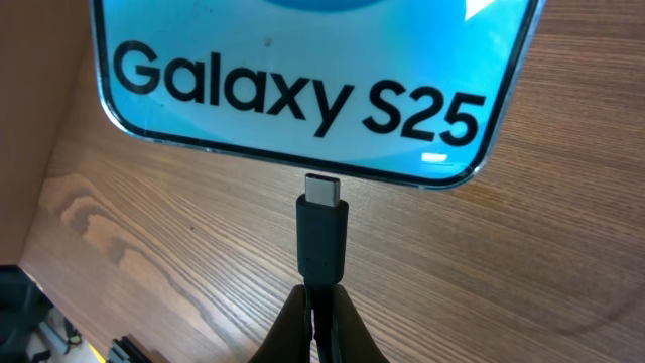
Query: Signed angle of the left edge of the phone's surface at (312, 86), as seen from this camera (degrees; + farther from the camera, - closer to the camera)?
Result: 7
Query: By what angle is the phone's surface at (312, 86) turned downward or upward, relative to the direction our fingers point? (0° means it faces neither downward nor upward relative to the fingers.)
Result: 5 degrees up
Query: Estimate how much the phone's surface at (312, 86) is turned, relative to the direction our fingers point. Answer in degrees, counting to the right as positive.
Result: -5
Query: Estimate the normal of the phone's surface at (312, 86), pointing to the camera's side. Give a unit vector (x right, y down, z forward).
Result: x=-0.09, y=0.33, z=-0.94
